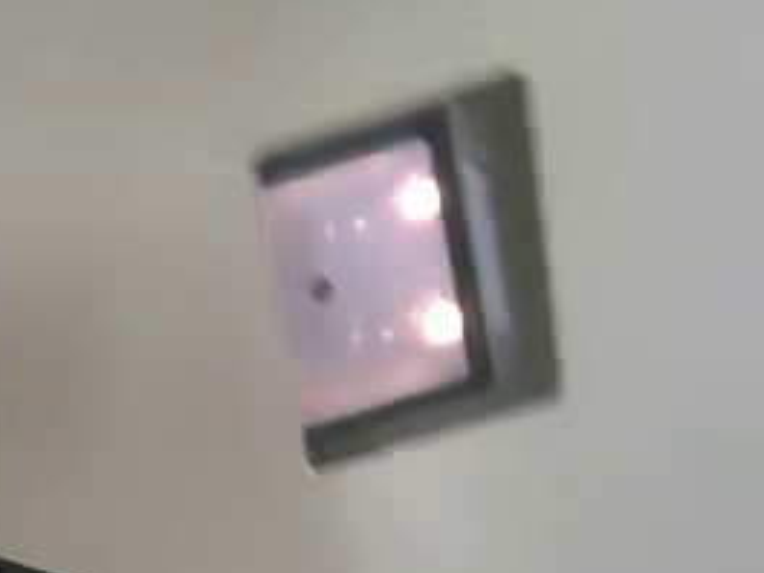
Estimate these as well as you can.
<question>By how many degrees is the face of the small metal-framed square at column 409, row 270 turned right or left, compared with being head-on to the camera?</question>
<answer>right by 30 degrees</answer>
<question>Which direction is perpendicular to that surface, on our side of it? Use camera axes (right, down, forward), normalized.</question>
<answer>(0.48, 0.06, -0.87)</answer>
